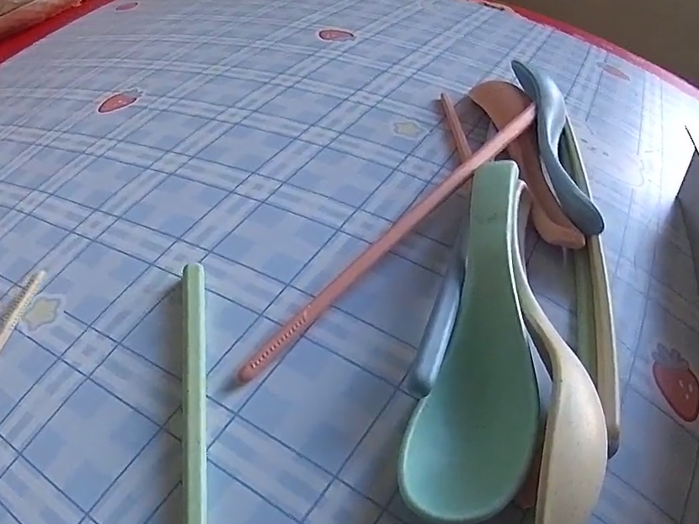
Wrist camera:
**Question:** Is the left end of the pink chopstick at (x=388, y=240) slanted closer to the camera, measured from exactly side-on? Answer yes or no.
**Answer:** Yes.

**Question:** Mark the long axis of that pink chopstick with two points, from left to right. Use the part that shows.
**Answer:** (x=238, y=379) and (x=536, y=108)

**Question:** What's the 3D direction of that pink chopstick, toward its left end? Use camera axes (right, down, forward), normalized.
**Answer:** [-0.65, 0.59, -0.48]

